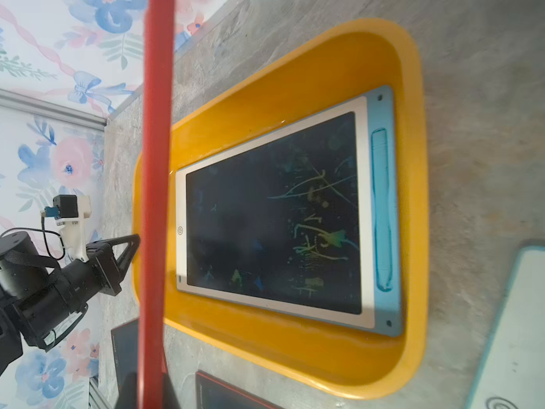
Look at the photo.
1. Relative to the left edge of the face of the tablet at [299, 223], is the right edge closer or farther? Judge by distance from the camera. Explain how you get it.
Normal (right, down, forward): [-0.56, -0.09, -0.82]
Result: Closer
